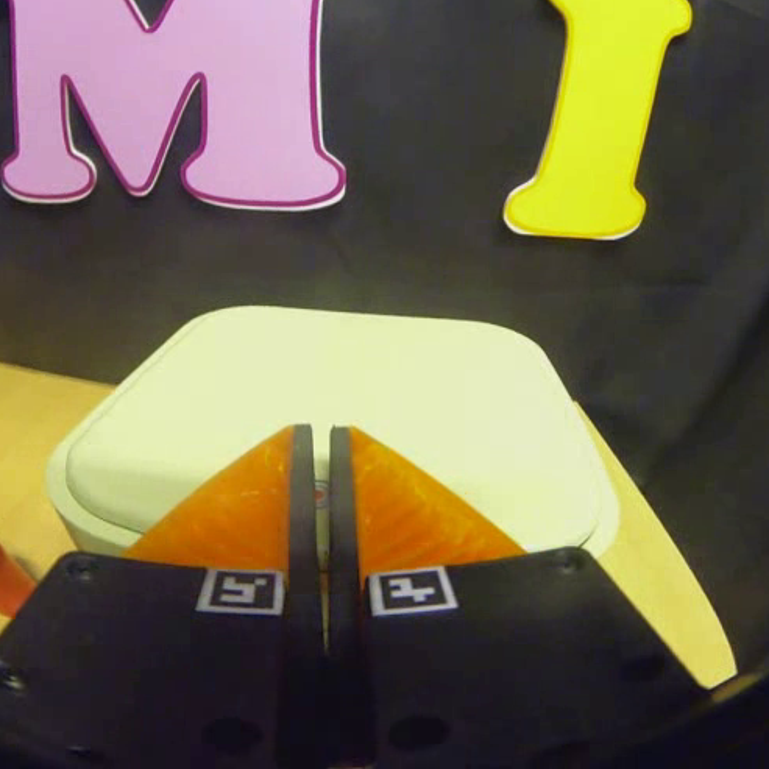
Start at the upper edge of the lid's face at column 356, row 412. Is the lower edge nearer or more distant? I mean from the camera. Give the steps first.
Normal (right, down, forward): x=0.10, y=-0.82, z=-0.56
Result: nearer

